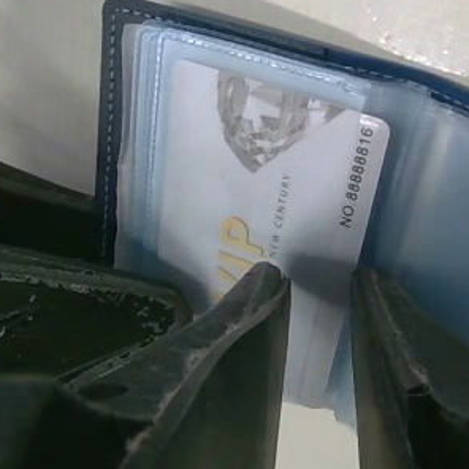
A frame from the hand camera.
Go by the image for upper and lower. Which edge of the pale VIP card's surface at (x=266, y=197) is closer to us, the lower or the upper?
upper
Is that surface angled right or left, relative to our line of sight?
left
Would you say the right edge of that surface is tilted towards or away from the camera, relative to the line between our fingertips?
towards
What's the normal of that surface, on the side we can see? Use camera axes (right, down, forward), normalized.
(-0.50, 0.42, -0.76)
